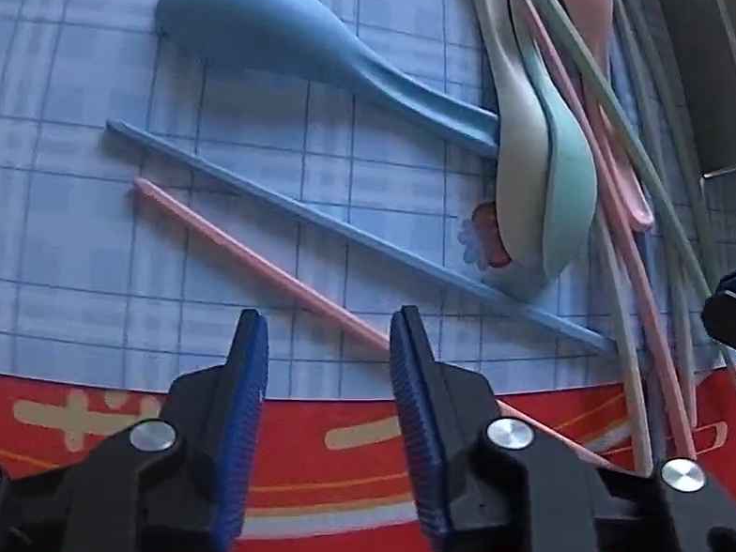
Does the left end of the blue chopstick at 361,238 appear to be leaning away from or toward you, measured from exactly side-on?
toward
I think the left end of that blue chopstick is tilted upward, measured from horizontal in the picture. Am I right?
yes
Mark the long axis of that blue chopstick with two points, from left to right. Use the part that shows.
108,121 and 614,350
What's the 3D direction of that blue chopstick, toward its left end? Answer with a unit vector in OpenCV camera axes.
[-0.88, -0.38, -0.29]
